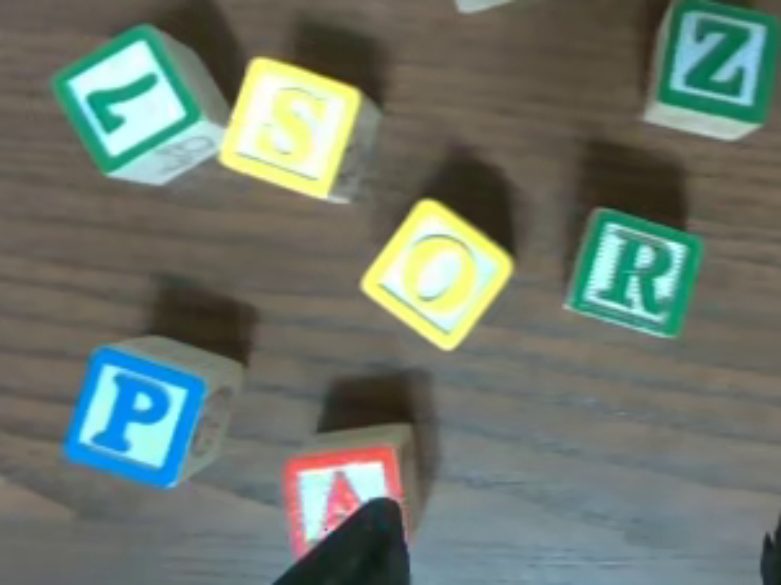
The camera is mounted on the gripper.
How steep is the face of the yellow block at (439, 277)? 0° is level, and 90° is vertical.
1°
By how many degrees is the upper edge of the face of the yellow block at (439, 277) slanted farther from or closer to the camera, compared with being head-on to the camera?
closer to the camera by 2°
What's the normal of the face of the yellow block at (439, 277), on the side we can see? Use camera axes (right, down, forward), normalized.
[-0.18, 0.06, -0.98]
